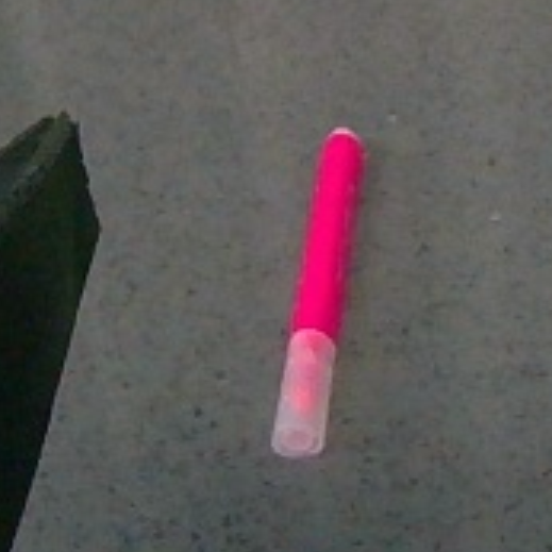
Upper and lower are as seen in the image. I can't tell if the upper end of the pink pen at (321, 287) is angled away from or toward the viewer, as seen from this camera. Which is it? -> away from the viewer
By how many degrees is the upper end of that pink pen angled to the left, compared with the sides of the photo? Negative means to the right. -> -9
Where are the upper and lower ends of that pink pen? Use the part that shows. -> (345, 129) and (295, 458)
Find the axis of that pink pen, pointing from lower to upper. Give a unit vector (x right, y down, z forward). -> (0.13, -0.74, 0.66)
